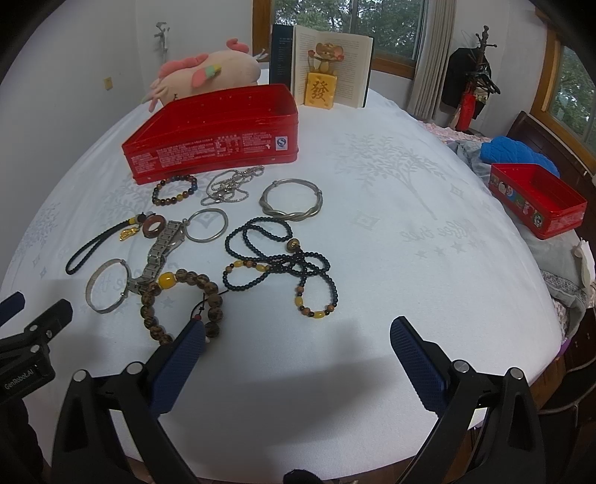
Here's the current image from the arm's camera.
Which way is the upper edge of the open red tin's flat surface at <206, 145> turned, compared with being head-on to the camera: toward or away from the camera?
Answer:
toward
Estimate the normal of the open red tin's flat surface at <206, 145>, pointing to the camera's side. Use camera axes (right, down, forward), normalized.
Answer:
x=0.13, y=0.75, z=-0.65
